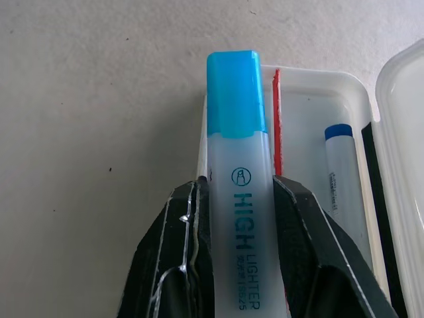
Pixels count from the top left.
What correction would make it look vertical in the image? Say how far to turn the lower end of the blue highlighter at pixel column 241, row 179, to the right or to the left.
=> Turn it 3 degrees to the left.
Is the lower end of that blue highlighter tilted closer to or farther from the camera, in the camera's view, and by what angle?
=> 15 degrees closer to the camera.
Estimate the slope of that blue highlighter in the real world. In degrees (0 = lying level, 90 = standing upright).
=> 5 degrees.
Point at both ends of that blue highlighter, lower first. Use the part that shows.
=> column 249, row 317 and column 233, row 50
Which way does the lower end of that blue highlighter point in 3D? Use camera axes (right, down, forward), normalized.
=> [0.03, 0.96, -0.28]
